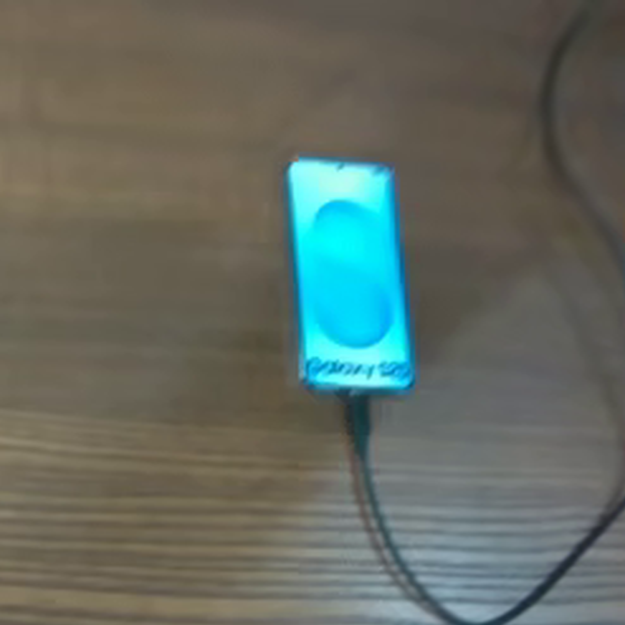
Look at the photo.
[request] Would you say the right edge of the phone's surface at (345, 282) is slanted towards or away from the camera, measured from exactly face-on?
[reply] Away.
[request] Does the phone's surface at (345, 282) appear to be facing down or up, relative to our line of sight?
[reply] Up.
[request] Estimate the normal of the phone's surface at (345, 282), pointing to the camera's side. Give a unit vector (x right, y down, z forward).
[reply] x=0.46, y=-0.38, z=-0.80
